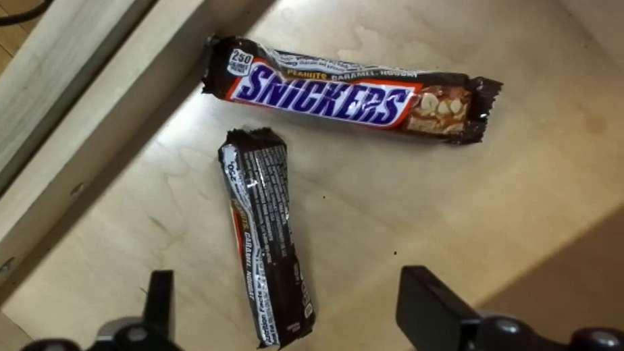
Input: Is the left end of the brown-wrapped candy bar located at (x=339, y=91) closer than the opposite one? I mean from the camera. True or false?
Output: true
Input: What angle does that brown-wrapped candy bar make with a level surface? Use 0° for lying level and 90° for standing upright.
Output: 5 deg
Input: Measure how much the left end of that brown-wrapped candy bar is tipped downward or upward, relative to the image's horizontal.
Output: 9 deg up
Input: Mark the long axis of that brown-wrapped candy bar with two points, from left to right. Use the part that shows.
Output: (x=205, y=68) and (x=490, y=116)
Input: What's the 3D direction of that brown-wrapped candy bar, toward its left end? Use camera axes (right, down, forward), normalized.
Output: [-0.97, -0.19, -0.16]
